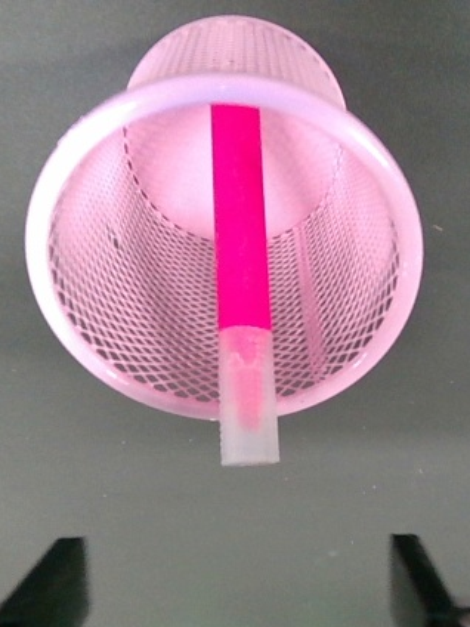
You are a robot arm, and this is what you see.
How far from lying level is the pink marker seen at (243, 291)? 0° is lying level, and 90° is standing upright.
45°.
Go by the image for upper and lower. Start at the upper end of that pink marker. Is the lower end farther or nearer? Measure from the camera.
Nearer.
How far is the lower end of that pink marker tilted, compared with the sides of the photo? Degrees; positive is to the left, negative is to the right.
-2
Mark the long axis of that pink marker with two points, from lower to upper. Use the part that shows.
(248, 464) and (237, 105)
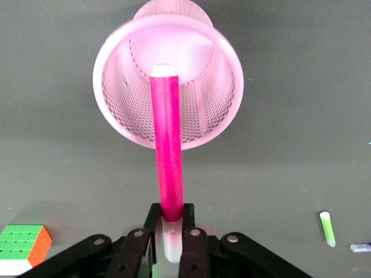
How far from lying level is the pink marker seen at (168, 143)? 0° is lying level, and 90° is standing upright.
18°.
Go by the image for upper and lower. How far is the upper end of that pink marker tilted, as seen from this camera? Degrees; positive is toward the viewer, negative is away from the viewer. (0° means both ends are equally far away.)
25
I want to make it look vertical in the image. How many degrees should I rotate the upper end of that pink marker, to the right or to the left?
Turn it to the right by 3°.
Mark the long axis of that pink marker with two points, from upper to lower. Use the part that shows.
(164, 64) and (173, 222)
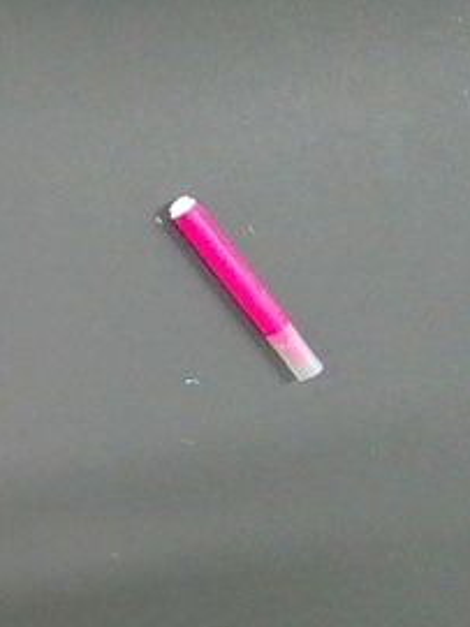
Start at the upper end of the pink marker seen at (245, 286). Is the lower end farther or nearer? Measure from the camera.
Farther.
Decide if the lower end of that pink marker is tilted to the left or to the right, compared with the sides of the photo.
To the right.
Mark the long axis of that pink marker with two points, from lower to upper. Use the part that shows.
(314, 375) and (176, 200)
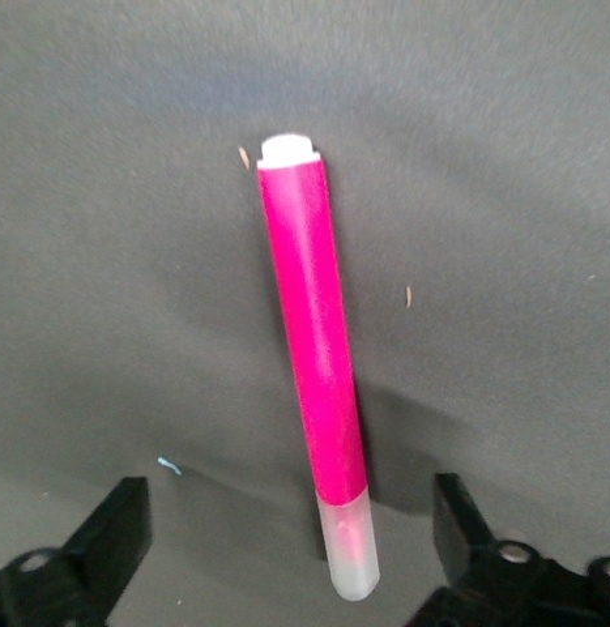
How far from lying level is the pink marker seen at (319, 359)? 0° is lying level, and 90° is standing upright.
2°.
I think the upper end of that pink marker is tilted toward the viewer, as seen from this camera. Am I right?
Yes.
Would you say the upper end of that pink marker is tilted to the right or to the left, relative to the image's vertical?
To the left.
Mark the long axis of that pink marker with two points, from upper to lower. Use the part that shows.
(284, 133) and (358, 600)
